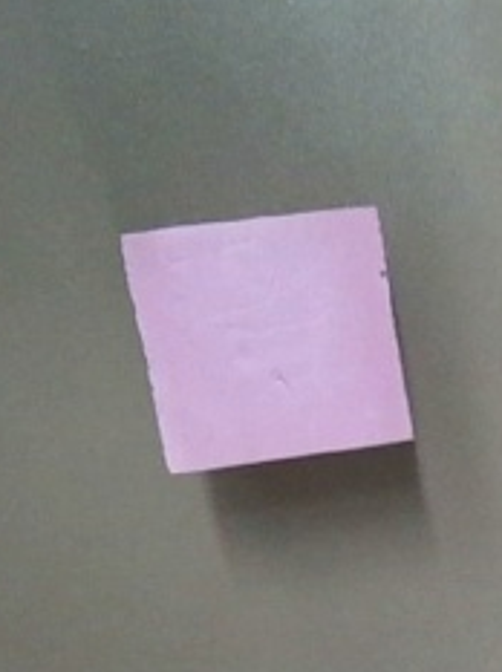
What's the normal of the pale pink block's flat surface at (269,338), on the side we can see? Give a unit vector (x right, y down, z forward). (-0.13, -0.07, -0.99)
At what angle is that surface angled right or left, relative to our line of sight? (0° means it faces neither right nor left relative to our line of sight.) 7 deg left.
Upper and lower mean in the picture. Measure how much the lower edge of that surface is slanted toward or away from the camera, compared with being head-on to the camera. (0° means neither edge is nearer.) 4 deg toward.
